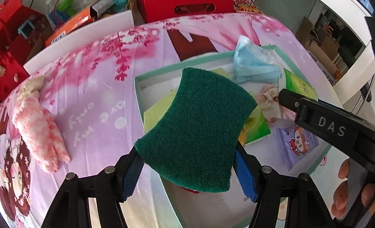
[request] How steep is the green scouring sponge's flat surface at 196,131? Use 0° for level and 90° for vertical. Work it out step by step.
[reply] Normal (right, down, forward): (0.10, -0.36, -0.93)
Up: (0.04, -0.43, -0.90)
Result: 6 deg
